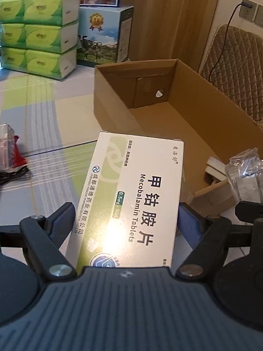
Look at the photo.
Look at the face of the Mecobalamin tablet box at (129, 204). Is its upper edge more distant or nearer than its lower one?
More distant

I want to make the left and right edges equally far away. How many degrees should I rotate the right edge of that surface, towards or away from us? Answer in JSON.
{"turn": "away", "degrees": 2}

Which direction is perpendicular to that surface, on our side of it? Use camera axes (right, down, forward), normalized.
(-0.02, -0.45, -0.89)

